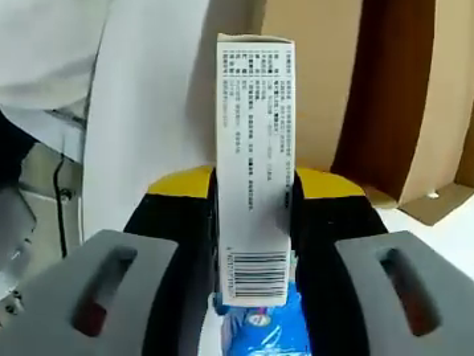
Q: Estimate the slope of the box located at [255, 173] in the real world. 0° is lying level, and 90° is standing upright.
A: 6°
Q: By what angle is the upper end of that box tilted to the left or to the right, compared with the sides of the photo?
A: 1° to the right
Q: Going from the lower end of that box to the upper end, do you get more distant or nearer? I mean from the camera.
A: nearer
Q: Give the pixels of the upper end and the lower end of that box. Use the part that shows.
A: [256, 36] and [253, 306]
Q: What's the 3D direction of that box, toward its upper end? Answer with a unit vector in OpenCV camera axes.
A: x=0.00, y=-0.95, z=-0.30
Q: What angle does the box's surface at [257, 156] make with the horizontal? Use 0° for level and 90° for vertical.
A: 13°
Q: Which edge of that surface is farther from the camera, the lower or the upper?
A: the lower edge
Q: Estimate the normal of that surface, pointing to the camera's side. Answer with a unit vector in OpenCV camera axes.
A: x=-0.04, y=0.30, z=-0.95
